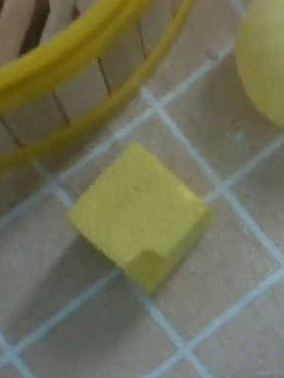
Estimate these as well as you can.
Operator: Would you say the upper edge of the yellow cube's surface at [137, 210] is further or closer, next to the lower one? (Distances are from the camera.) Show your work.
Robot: Normal (right, down, forward): (-0.08, -0.28, -0.96)
Result: further
